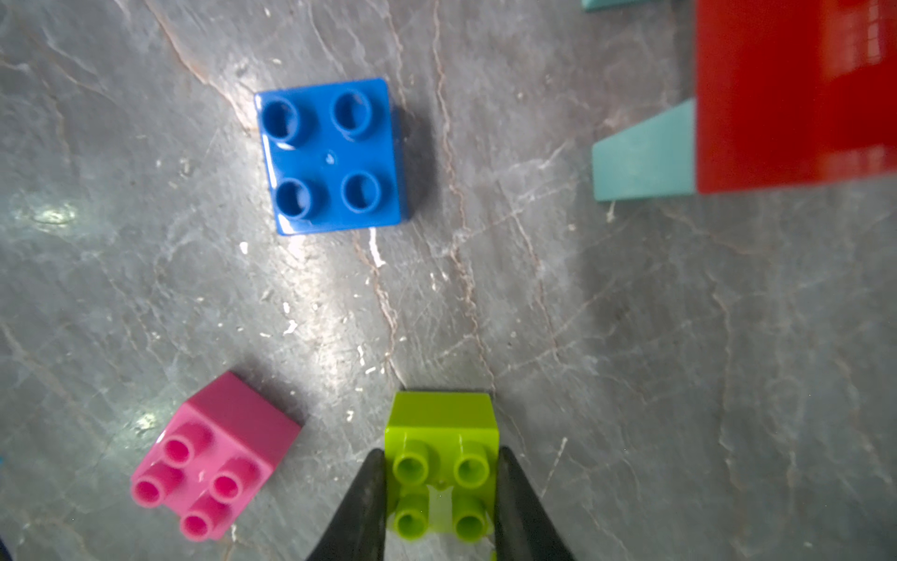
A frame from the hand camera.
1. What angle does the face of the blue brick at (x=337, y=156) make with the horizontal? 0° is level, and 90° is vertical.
1 deg.
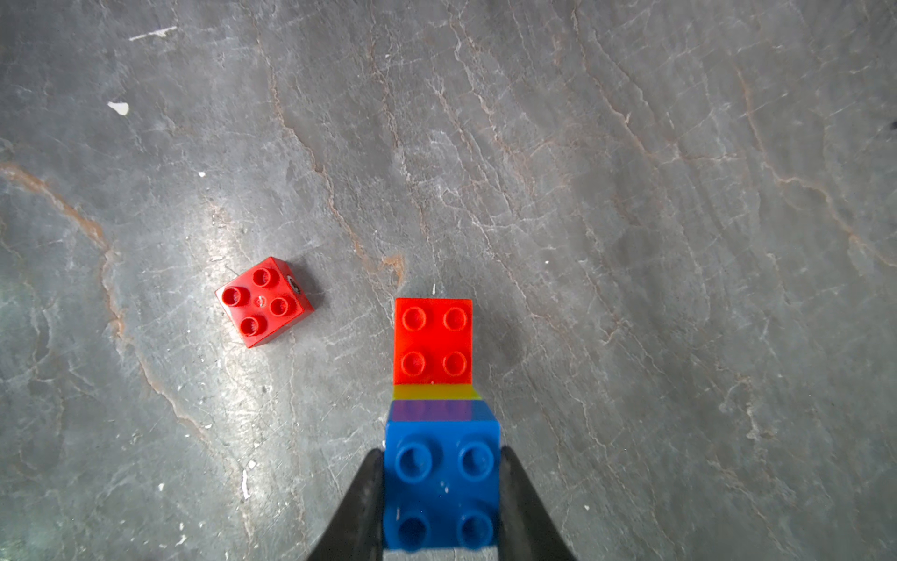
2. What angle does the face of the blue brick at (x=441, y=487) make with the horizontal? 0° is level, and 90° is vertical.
3 deg.
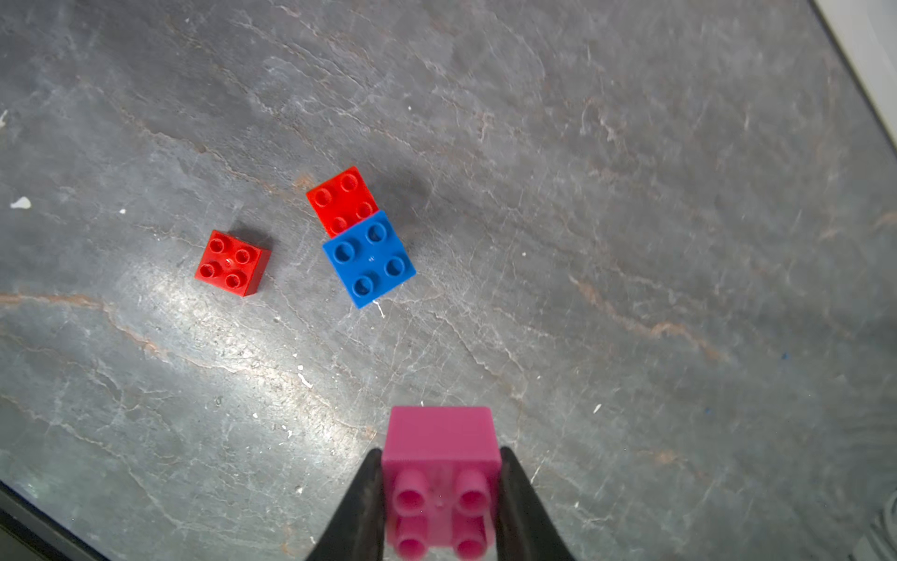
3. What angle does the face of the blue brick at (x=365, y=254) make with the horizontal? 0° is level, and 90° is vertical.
1 deg.
